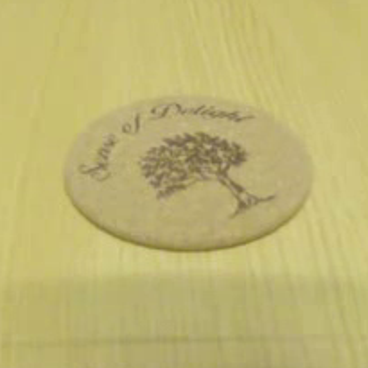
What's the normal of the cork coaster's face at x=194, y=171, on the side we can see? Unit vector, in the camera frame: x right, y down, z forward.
(-0.02, -0.66, -0.75)
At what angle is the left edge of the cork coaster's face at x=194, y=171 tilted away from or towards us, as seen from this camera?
0 deg
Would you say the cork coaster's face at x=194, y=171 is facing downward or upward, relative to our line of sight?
Up
